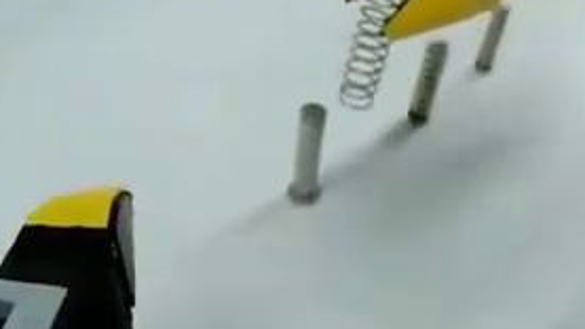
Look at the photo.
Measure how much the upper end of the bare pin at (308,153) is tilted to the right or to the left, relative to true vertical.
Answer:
to the right by 1 degree
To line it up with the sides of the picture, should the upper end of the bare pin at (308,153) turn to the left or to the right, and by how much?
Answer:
turn it to the left by 7 degrees
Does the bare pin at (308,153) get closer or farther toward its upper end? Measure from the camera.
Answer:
closer
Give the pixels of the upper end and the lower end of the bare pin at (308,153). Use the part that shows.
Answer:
(314,103) and (303,202)
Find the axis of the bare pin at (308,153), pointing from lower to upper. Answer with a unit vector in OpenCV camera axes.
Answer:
[0.07, -0.68, -0.73]
